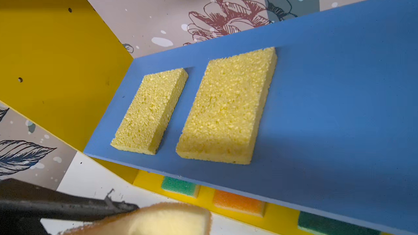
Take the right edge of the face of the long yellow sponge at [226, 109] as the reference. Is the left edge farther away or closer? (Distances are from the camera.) Farther away
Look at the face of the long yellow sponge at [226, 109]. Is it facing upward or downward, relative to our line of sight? Up
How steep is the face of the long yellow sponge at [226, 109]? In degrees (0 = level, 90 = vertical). 0 deg
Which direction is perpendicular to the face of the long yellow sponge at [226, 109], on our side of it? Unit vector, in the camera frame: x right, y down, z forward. (-0.41, -0.58, -0.70)
